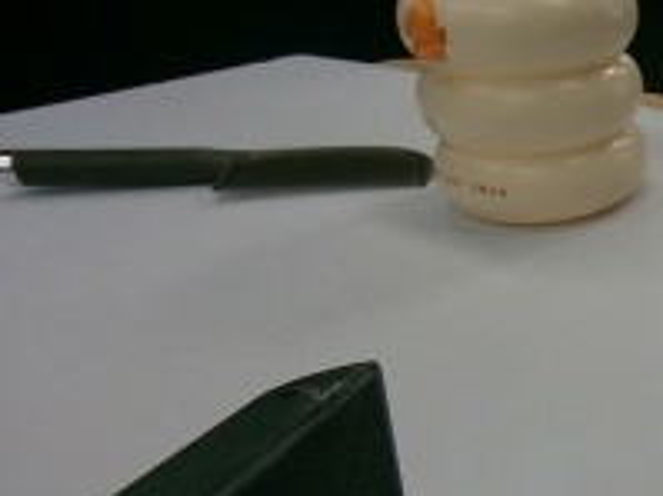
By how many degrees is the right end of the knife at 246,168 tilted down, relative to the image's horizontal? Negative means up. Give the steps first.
Ends: right 432,168; left 4,167
Result: 0

